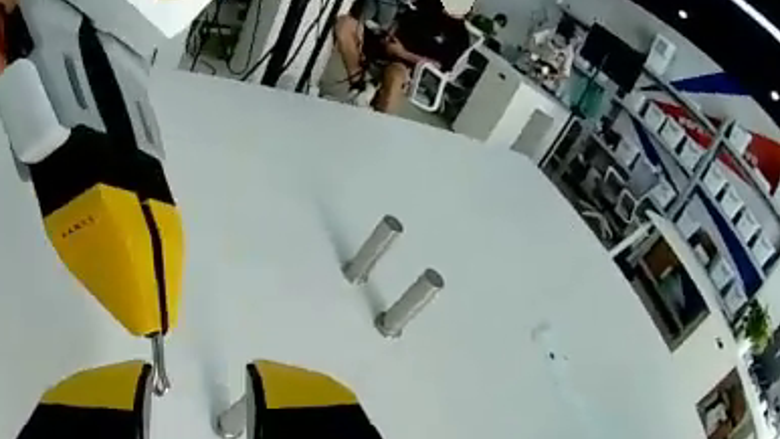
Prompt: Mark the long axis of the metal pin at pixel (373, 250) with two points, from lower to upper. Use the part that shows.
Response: (349, 281) and (396, 218)

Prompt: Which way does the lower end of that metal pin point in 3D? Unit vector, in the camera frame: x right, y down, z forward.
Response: x=-0.53, y=0.72, z=0.46

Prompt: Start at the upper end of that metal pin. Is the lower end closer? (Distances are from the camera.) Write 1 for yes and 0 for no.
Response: 0

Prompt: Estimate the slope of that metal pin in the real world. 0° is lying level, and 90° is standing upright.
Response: 89°

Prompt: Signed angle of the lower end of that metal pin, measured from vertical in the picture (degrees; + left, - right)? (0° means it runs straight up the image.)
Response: 37

